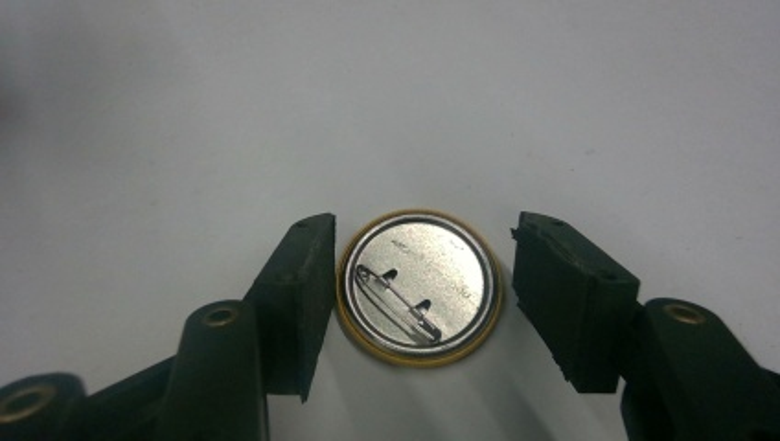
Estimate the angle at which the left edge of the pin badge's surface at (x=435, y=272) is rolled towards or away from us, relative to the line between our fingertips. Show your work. Normal (right, down, forward): [-0.01, -0.48, -0.88]
Line between the fingertips: [1.00, 0.01, 0.01]
Result: 1 deg away
